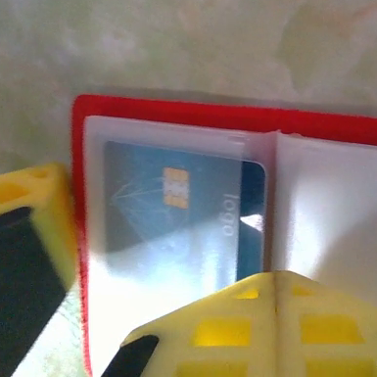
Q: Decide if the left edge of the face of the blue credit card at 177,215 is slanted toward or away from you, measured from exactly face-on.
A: Away from me
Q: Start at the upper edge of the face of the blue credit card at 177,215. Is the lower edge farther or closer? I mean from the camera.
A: Farther
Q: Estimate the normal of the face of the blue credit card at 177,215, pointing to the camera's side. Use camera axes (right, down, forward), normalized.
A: (-0.56, 0.24, -0.79)
